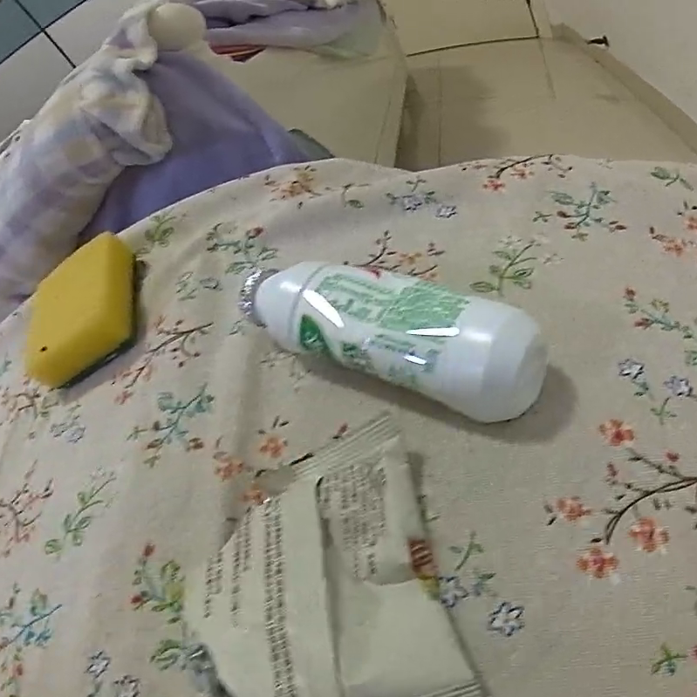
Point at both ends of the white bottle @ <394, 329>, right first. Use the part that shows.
<541, 388> and <242, 286>

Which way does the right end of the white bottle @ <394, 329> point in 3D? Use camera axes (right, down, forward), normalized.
[0.78, 0.28, -0.56]

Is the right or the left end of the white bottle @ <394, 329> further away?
left

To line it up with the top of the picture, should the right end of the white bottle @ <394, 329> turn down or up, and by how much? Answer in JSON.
{"turn": "up", "degrees": 19}

